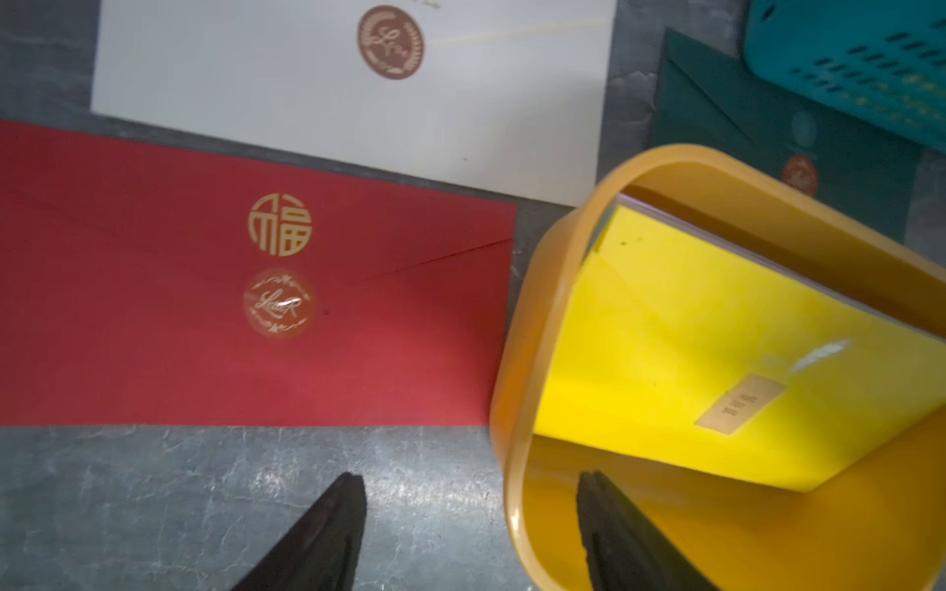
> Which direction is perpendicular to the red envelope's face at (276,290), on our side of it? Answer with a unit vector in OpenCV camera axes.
(0.23, 0.06, -0.97)
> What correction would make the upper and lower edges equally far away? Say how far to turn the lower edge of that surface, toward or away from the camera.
turn it toward the camera by 3 degrees
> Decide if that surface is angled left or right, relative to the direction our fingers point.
right
